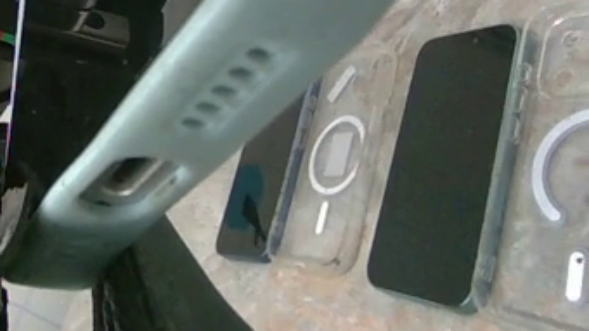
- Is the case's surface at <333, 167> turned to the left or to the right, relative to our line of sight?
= to the left
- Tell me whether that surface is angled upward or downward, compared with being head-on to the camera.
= upward
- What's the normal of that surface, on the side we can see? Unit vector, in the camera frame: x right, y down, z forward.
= [-0.76, -0.40, -0.52]
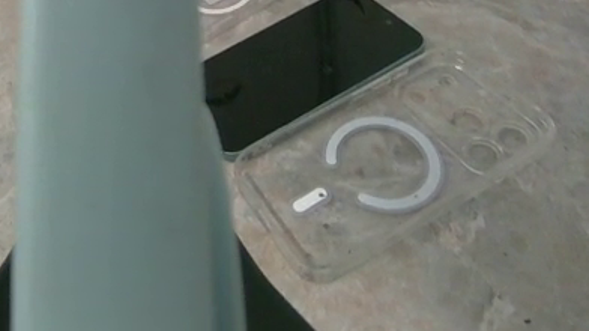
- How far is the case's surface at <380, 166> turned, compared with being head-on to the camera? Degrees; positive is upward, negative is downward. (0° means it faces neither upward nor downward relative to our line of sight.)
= 33
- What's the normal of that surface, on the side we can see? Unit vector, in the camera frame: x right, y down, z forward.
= [0.00, -0.54, -0.84]
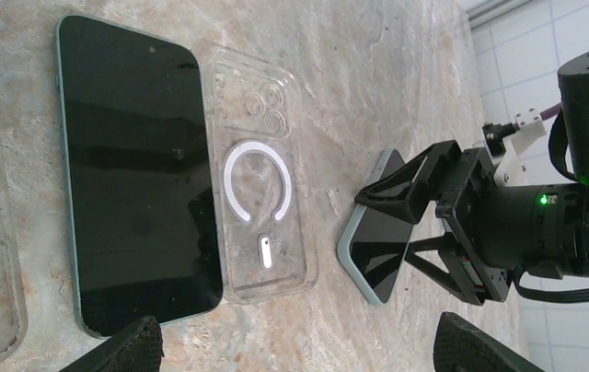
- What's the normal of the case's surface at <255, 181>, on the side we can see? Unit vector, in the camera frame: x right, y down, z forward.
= [0.71, -0.21, -0.67]
